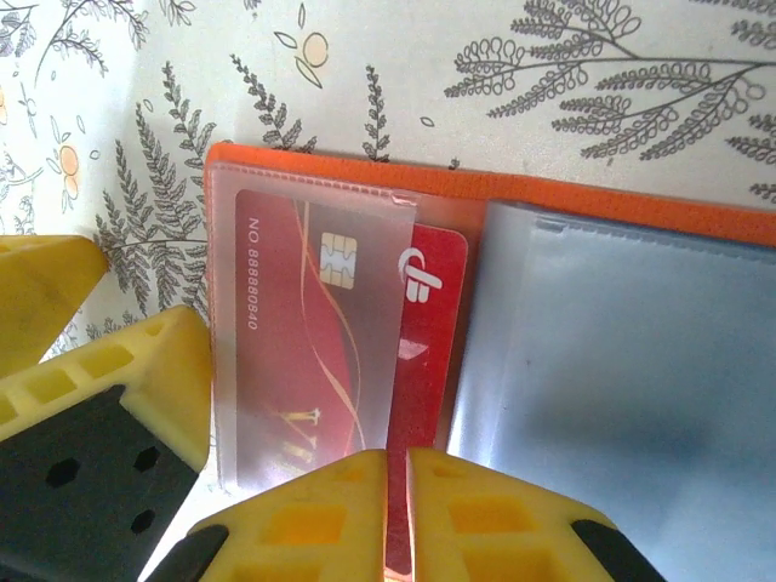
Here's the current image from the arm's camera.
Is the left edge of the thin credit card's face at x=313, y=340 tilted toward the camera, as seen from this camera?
no
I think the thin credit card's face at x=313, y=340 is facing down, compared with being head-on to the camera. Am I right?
yes
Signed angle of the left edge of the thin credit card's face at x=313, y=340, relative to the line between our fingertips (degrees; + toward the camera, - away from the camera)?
-27
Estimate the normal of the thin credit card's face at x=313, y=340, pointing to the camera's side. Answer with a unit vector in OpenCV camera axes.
(-0.45, 0.26, -0.85)
